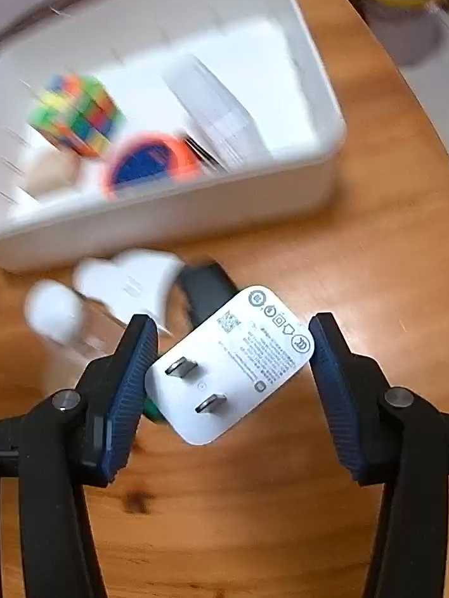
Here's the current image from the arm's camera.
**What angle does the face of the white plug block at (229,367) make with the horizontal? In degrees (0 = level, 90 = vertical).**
14°

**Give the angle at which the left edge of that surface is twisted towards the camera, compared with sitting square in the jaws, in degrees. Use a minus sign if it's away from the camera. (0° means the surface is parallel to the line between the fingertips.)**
-2

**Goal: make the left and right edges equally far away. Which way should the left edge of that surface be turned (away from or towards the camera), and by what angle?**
turn it towards the camera by 2°

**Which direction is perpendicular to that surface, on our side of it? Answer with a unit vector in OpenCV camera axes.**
(-0.06, -0.12, -0.99)

